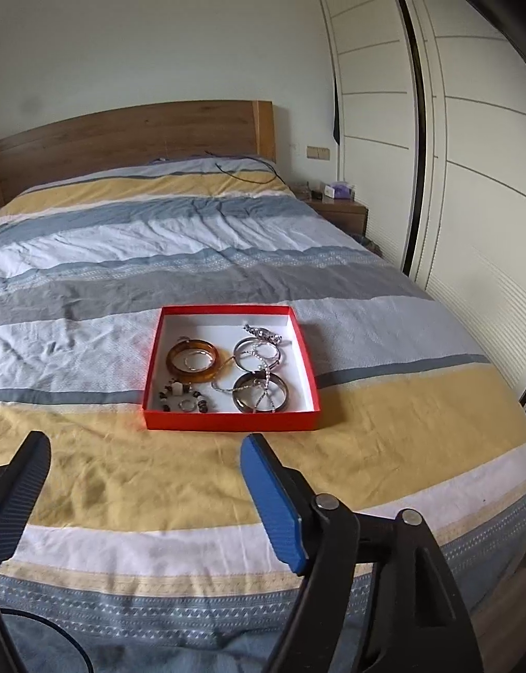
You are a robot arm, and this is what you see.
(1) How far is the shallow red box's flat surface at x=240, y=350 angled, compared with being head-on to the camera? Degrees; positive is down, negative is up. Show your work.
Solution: Normal (right, down, forward): x=0.10, y=-0.77, z=-0.64
Result: -48
